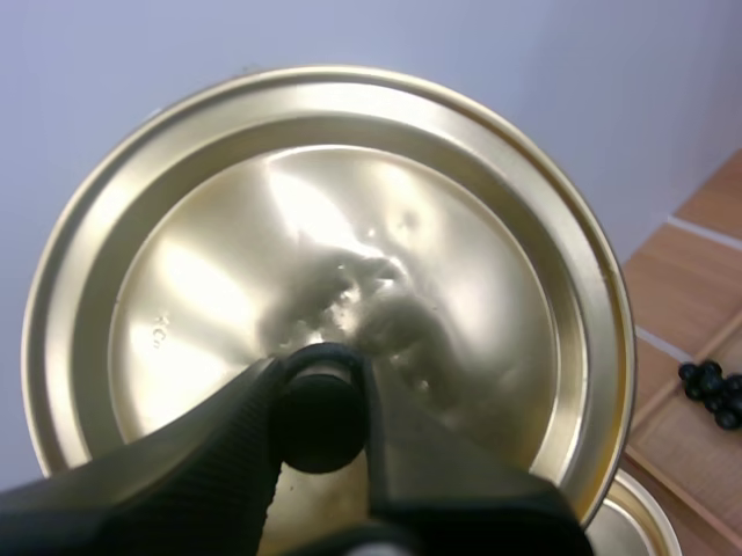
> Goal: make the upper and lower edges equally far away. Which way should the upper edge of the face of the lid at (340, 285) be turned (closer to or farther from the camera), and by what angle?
Turn it farther from the camera by 5°
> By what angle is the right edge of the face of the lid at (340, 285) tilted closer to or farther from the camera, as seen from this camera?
Closer by 4°
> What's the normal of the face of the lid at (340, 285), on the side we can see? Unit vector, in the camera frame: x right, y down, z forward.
(0.00, 0.07, -1.00)
